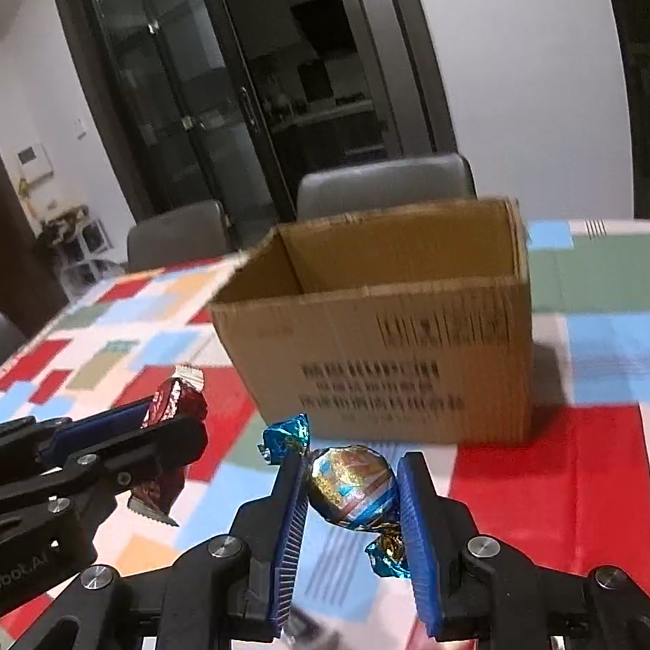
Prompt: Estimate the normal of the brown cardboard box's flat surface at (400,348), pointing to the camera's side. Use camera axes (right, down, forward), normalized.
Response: [-0.32, 0.60, -0.73]

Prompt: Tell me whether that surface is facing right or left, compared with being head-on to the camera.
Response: Left.

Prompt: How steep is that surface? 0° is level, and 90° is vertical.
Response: 89°.

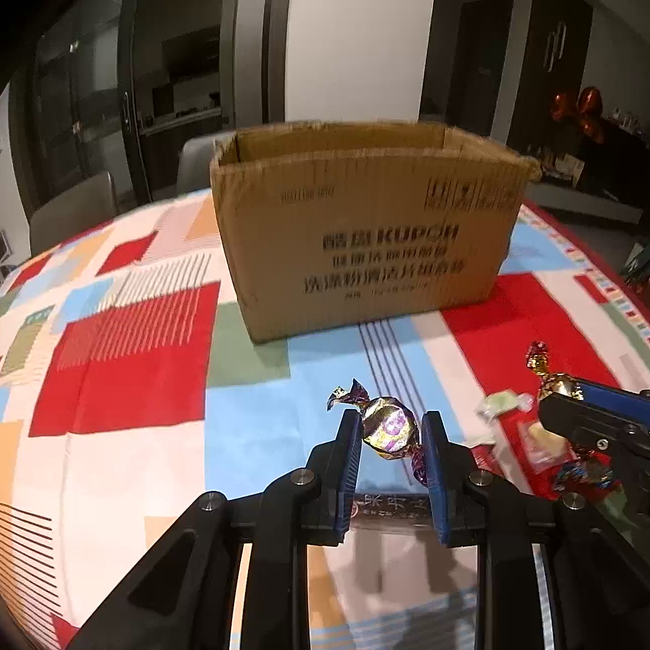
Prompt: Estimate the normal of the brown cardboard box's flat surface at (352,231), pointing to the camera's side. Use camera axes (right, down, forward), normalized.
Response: [0.19, 0.71, -0.68]

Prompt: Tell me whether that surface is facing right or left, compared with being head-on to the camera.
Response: Right.

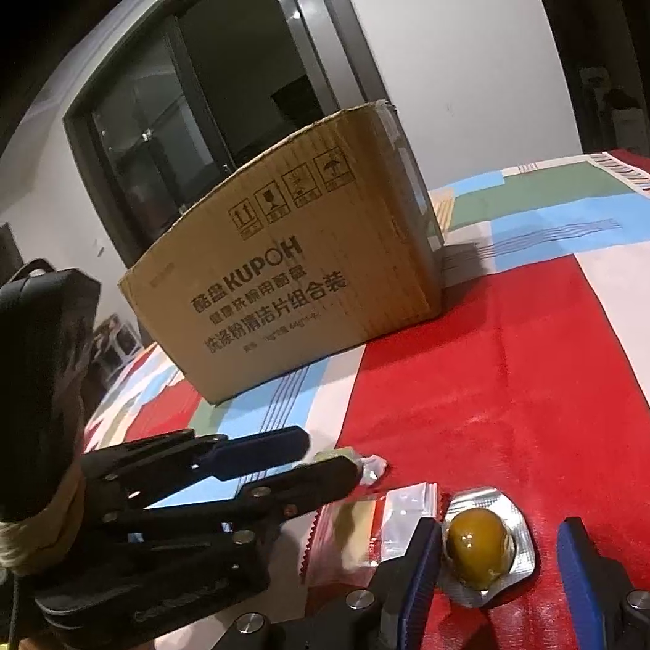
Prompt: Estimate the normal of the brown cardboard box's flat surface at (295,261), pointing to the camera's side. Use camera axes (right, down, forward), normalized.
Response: [-0.23, 0.56, -0.79]

